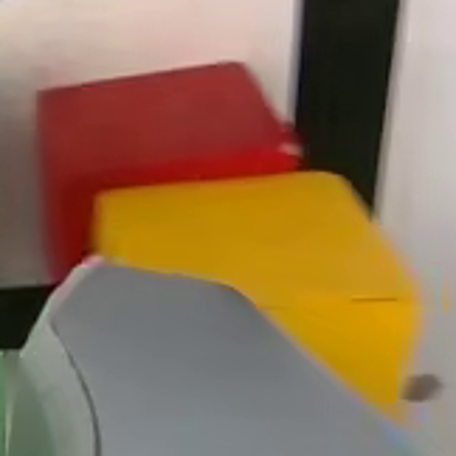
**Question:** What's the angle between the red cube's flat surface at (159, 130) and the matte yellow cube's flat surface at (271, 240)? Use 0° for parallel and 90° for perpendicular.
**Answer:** 3 degrees

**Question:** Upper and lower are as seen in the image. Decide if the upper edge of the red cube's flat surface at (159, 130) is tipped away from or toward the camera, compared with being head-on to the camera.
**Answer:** Away

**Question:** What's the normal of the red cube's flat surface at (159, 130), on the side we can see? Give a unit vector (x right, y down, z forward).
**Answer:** x=0.01, y=-0.84, z=-0.54

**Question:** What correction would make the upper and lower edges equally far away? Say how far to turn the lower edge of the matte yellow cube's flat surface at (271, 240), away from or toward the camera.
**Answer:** Turn it away from the camera by 58 degrees

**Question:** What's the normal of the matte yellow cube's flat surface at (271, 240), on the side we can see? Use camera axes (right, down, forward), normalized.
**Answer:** x=0.05, y=-0.85, z=-0.52

